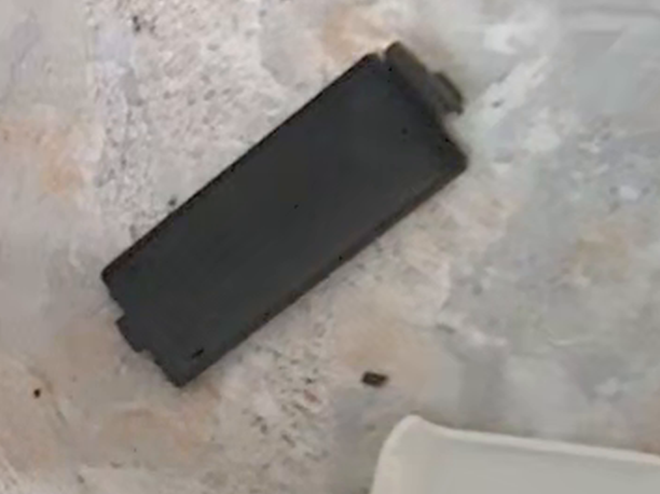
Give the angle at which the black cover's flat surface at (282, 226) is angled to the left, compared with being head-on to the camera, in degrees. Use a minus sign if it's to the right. 12
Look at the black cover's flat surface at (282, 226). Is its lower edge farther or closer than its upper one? closer
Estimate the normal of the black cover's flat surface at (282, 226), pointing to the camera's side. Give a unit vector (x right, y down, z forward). x=-0.17, y=-0.32, z=-0.93
